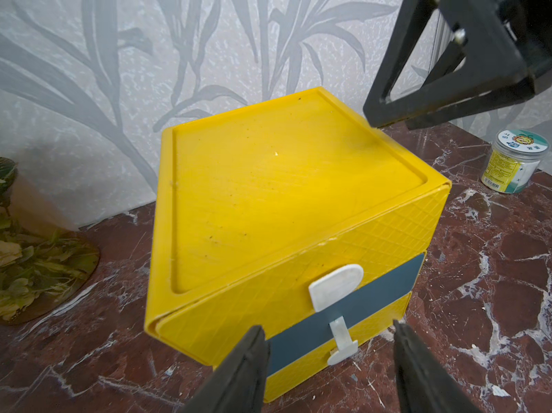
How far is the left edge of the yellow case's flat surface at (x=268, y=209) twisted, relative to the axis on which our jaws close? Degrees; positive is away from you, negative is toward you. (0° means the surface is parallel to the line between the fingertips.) 4
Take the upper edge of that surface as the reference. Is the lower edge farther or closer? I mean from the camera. Closer.
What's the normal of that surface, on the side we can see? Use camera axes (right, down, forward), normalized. (-0.22, -0.71, -0.67)
